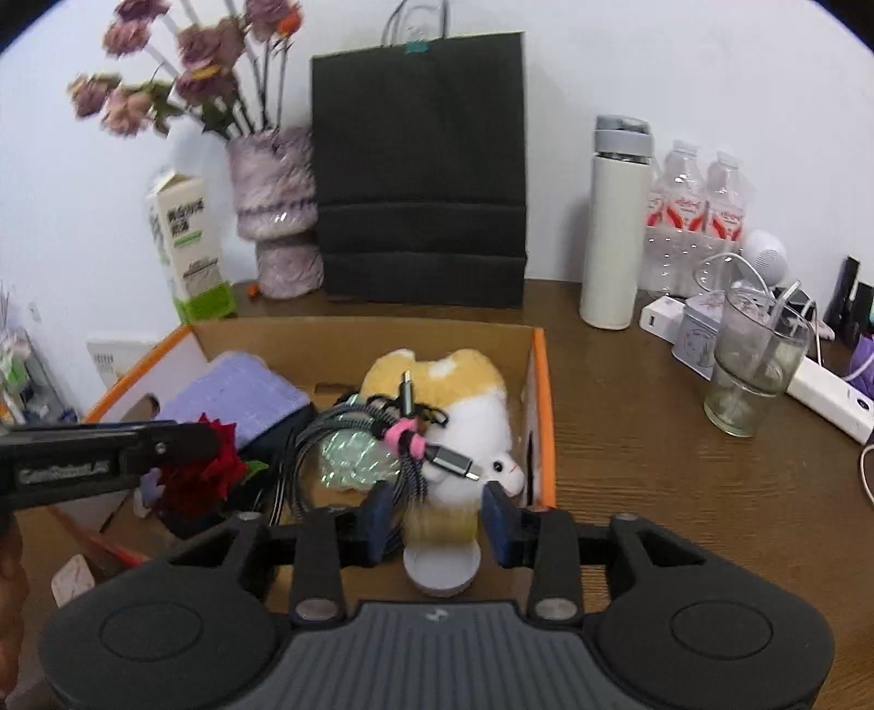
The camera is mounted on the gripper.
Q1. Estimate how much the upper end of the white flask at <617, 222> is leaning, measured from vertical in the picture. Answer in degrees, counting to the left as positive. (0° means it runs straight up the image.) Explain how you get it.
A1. Ends: upper <625, 116>; lower <601, 329>
Result: -6

